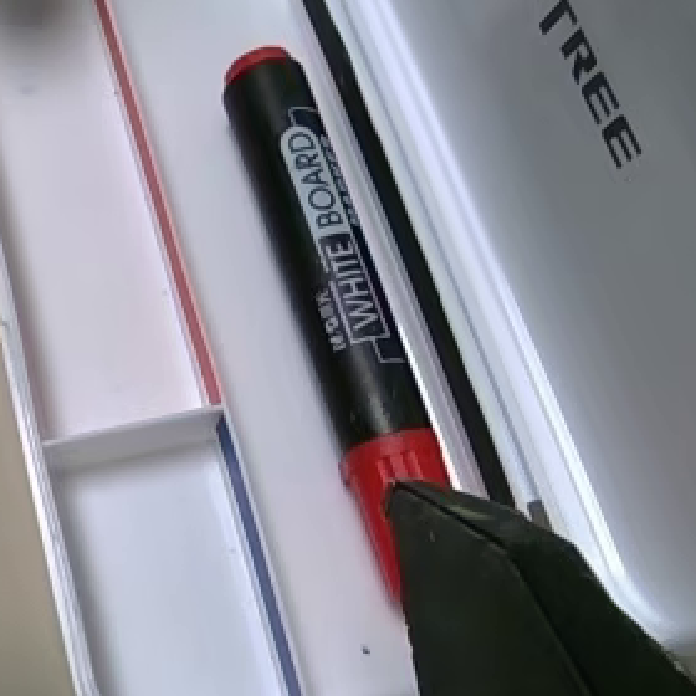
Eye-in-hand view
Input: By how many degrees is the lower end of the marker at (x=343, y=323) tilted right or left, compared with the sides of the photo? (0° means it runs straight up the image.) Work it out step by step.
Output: Ends: lower (x=425, y=593); upper (x=257, y=49)
Result: 17 degrees right
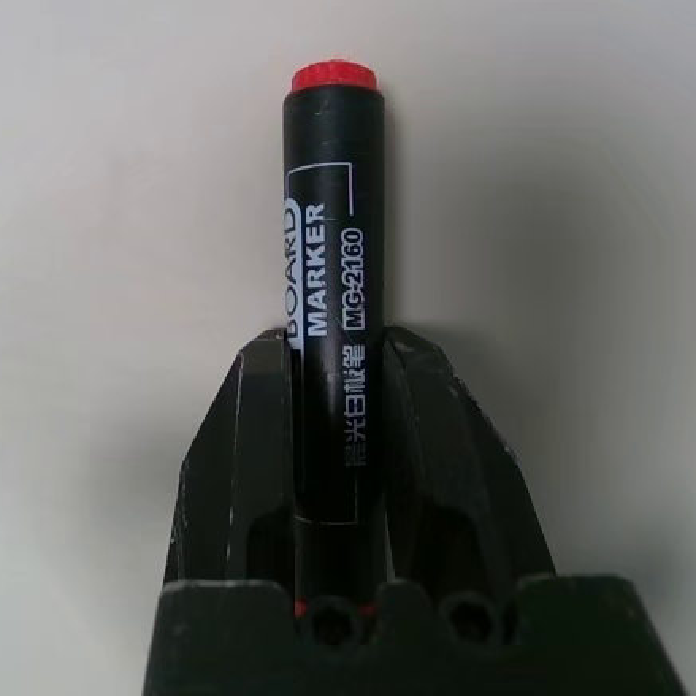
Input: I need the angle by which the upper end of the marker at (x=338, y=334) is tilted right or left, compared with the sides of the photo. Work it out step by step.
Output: Ends: upper (x=327, y=62); lower (x=348, y=613)
Result: 2 degrees left
